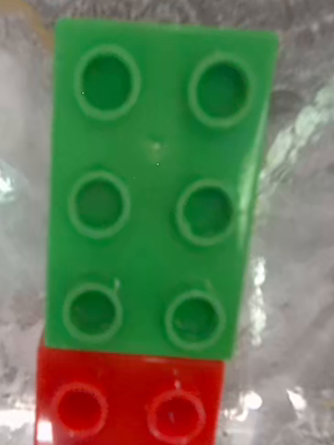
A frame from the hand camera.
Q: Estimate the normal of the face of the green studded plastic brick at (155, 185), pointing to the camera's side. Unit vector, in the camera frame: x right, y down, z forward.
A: x=0.08, y=0.19, z=-0.98
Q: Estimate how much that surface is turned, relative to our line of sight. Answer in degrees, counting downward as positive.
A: 8
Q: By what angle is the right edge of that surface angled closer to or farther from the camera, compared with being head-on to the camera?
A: Farther by 4 degrees.
